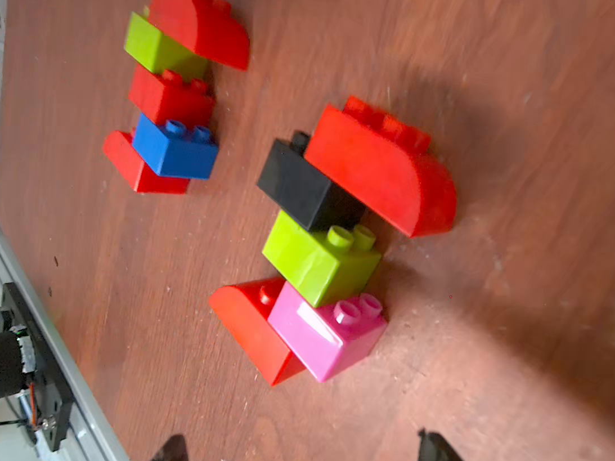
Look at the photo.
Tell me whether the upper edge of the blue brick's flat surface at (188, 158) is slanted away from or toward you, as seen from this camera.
Toward me
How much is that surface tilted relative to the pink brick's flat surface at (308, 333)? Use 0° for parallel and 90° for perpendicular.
78°
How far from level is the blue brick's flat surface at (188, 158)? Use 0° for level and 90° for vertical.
79°
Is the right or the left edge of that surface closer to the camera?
The left edge
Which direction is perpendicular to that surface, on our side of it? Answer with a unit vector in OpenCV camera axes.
[0.50, 0.59, -0.63]
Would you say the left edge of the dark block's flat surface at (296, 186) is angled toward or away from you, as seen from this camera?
Away from me
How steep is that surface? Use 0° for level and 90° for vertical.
5°
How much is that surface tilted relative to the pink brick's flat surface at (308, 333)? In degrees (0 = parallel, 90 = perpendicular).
6°
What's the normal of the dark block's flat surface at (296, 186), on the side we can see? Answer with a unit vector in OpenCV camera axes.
[-0.67, -0.04, -0.74]
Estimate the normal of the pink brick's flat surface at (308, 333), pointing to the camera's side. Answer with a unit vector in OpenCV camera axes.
[-0.59, 0.00, -0.81]
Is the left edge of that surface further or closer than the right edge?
Further
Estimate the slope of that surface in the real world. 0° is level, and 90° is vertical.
3°
